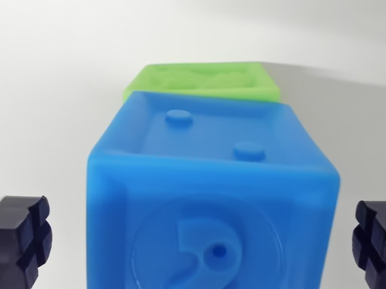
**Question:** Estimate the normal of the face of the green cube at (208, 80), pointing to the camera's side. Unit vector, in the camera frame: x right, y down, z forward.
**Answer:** x=-0.03, y=-0.92, z=-0.40

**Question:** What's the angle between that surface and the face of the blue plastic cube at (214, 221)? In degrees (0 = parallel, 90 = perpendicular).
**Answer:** 87 deg

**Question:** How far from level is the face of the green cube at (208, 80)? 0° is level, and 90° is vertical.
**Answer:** 88 deg

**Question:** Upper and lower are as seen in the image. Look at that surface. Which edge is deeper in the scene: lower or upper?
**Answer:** upper

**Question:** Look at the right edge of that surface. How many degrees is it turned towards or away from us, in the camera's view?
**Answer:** towards by 3 deg

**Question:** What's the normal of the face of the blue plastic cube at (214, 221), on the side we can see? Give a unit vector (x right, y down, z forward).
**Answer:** x=-0.02, y=0.35, z=-0.93

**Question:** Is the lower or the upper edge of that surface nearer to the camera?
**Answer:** upper

